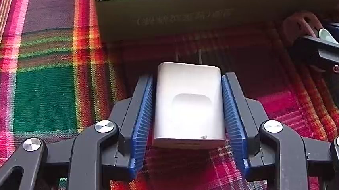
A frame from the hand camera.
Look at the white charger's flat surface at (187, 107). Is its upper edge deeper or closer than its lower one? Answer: Deeper
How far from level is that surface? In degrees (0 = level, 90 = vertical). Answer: 3°
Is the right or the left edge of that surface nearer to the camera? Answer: The left edge
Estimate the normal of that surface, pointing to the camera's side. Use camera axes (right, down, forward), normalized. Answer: x=0.08, y=-0.35, z=-0.93
